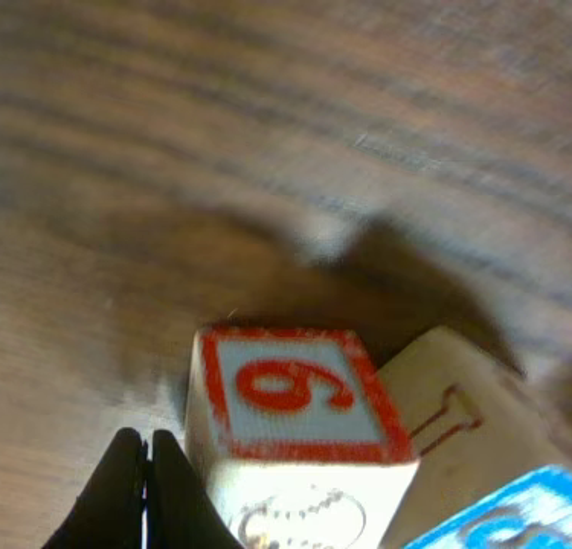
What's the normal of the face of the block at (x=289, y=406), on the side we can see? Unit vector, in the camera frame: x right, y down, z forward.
(0.22, -0.78, -0.58)

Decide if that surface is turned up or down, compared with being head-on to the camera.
up

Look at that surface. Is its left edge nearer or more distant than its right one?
nearer

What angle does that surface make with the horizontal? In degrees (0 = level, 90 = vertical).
83 deg

